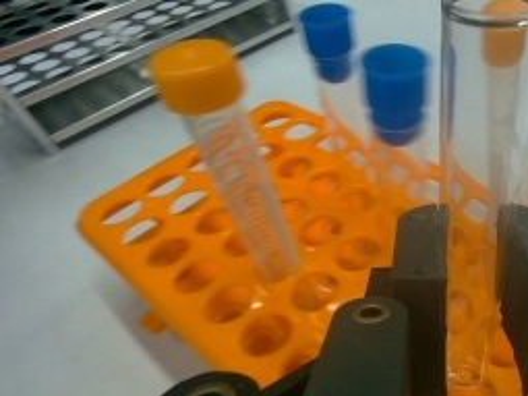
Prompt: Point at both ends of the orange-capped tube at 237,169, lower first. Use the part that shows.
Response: 285,278 and 181,42

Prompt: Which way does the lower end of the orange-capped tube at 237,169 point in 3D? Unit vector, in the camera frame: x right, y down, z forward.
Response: x=0.27, y=0.71, z=0.65

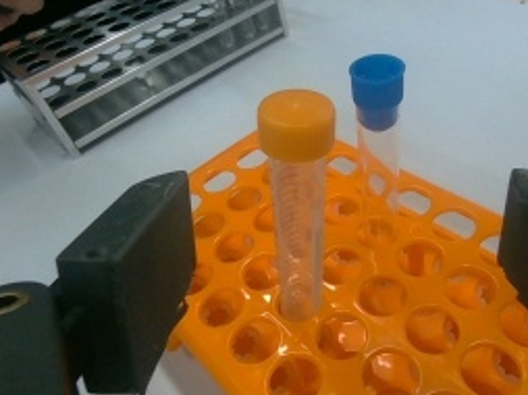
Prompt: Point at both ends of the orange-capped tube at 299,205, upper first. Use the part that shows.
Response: 296,90 and 303,321

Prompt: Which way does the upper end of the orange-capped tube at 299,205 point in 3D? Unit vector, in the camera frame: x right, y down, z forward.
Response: x=-0.07, y=-0.75, z=-0.65

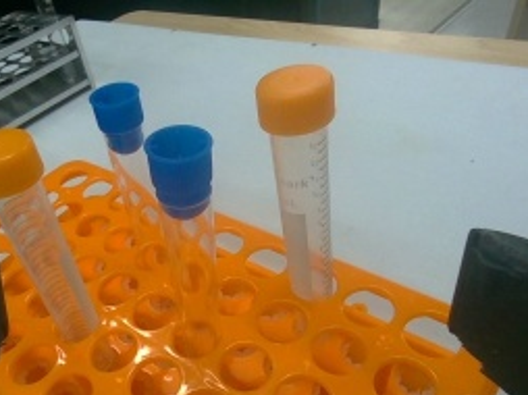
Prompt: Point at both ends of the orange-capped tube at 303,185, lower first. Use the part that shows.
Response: 312,298 and 292,65

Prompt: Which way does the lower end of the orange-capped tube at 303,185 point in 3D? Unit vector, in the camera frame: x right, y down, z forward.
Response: x=0.13, y=0.77, z=0.62

